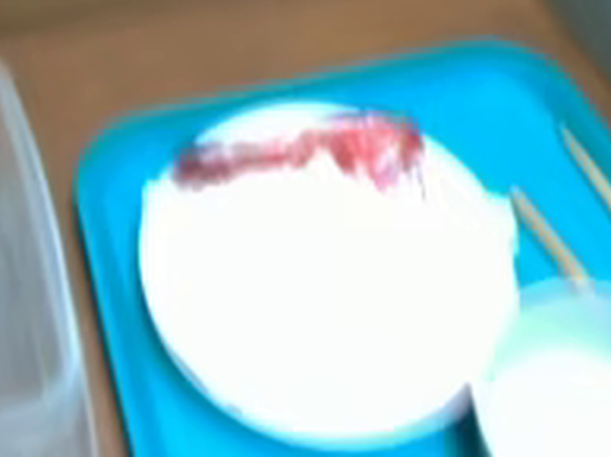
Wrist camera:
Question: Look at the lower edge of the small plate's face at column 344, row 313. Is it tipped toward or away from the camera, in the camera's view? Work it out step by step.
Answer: Normal (right, down, forward): x=0.08, y=-0.59, z=-0.80
Result: toward

